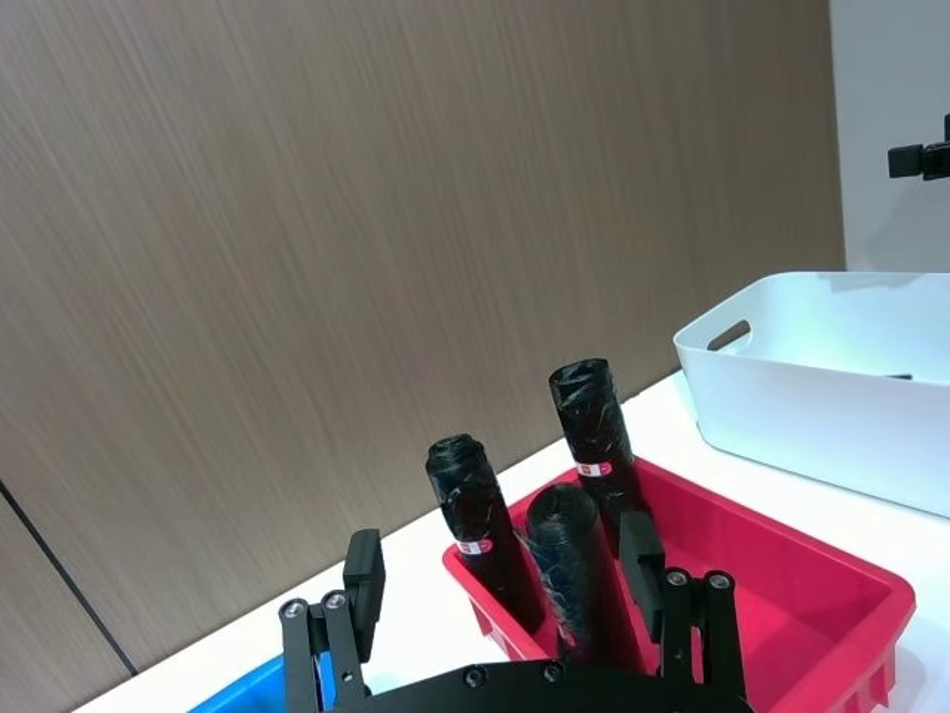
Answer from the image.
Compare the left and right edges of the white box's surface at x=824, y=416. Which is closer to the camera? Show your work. Normal (right, down, forward): x=-0.77, y=0.50, z=-0.41
Result: right
